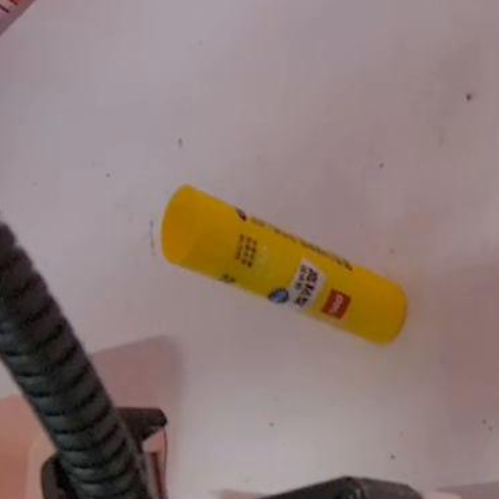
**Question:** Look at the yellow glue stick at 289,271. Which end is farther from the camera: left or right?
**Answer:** the right end

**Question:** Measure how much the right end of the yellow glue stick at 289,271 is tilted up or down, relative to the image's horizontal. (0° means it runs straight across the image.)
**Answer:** down by 24 degrees

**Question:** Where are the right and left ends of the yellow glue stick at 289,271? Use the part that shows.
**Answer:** 403,322 and 164,216

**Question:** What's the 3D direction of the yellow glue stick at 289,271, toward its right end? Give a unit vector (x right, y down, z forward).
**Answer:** [0.82, 0.30, 0.49]

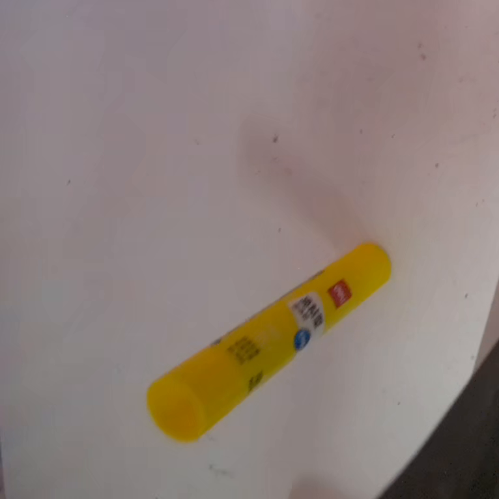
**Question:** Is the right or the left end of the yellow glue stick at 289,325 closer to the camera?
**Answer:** the left end

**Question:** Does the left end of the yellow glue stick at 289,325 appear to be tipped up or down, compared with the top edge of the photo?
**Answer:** down

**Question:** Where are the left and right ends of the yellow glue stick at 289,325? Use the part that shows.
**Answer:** 156,426 and 386,251

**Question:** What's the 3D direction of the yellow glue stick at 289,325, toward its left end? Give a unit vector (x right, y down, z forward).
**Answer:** [-0.75, 0.41, -0.52]

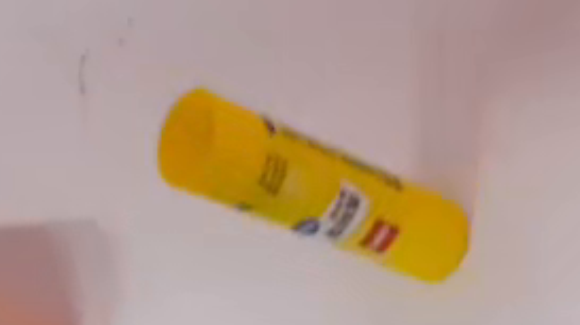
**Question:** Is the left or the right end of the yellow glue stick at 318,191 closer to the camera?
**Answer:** the left end

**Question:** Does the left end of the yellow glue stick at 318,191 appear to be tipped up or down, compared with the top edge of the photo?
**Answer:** up

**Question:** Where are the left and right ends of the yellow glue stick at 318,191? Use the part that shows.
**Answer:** 164,123 and 465,254

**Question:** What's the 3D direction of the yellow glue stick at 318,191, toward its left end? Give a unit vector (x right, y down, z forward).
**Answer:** [-0.75, -0.31, -0.59]

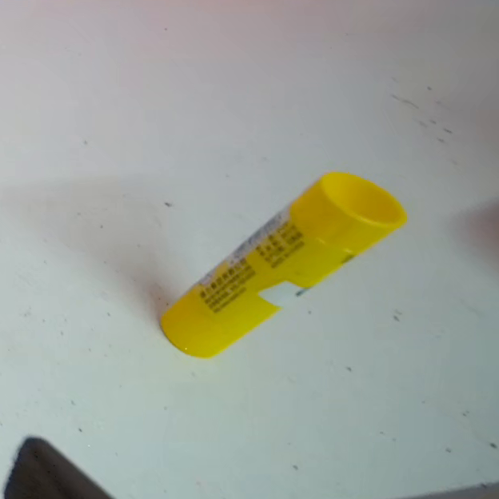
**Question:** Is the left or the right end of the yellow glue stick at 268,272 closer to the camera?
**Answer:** the right end

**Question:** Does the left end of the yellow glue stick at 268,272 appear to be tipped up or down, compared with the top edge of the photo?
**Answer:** down

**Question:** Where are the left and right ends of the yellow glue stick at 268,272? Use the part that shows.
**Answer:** 174,345 and 377,186

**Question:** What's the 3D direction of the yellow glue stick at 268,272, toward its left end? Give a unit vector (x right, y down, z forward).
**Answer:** [-0.57, 0.62, 0.54]

